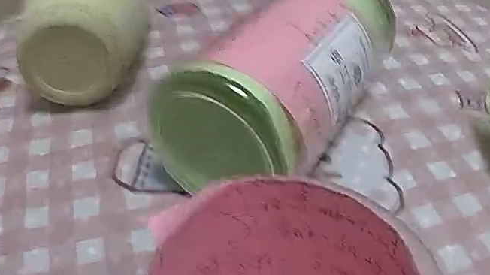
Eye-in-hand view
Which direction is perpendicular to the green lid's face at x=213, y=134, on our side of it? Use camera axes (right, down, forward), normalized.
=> x=-0.49, y=0.52, z=-0.71
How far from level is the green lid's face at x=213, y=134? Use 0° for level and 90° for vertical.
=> 86°
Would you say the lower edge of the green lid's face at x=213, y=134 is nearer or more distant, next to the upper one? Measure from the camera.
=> more distant
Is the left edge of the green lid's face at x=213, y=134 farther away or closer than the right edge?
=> farther away
